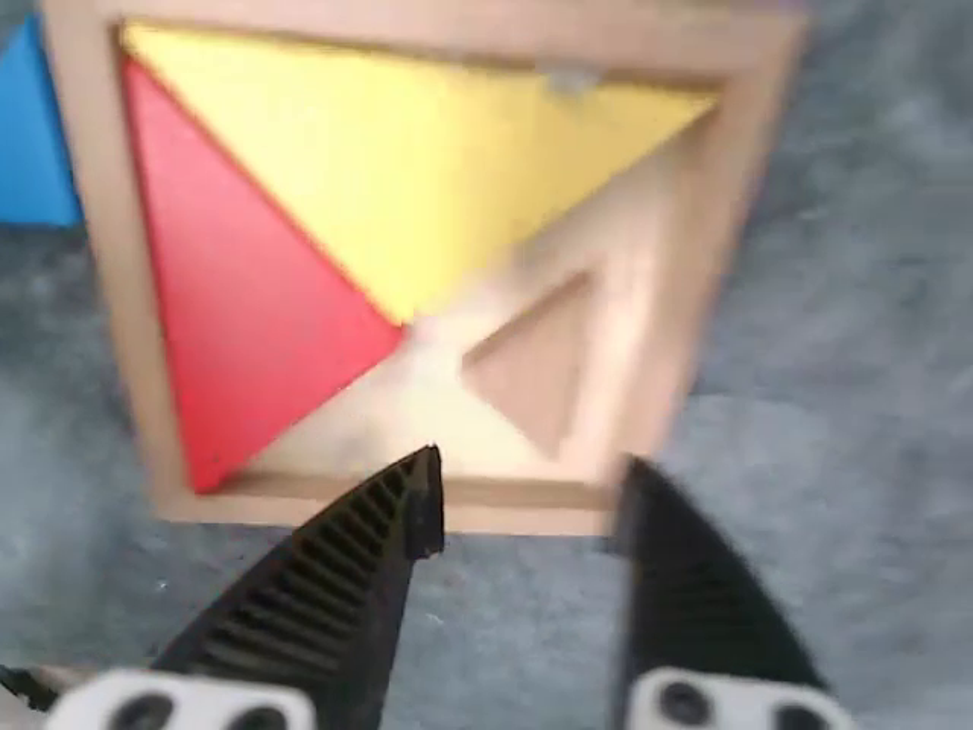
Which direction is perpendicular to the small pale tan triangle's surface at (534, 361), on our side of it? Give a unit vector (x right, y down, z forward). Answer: x=-0.07, y=0.48, z=-0.87
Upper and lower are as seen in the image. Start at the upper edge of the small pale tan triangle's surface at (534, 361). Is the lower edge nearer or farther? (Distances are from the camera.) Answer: Farther
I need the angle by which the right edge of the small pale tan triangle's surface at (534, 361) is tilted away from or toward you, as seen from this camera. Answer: 0 deg
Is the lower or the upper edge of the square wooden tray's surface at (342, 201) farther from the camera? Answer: The lower edge
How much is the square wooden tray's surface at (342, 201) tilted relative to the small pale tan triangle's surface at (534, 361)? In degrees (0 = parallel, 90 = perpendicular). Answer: 6 deg
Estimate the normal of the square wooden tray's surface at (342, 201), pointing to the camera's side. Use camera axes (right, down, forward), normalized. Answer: x=0.01, y=0.54, z=-0.84
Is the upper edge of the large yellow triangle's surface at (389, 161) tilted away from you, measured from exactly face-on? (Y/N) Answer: N
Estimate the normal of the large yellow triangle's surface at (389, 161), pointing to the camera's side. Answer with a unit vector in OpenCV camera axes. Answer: x=0.01, y=0.53, z=-0.85
